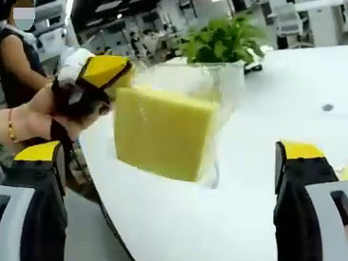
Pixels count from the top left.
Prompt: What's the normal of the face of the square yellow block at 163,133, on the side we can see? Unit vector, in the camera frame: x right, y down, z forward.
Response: [-0.42, 0.23, -0.88]

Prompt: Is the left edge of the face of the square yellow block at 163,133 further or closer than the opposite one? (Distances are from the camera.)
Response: further

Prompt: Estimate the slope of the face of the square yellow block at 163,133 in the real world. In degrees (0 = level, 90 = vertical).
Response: 68°

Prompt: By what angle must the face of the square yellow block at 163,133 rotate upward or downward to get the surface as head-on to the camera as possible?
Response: turn it 16° upward

